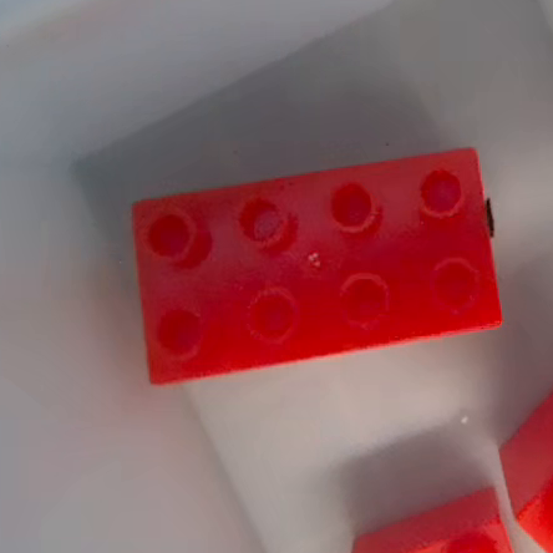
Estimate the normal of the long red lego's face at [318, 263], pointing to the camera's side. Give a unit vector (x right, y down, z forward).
[-0.21, 0.16, -0.96]
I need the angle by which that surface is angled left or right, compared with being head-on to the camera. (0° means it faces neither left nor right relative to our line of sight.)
Left by 10 degrees.
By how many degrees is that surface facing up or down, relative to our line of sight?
Down by 9 degrees.
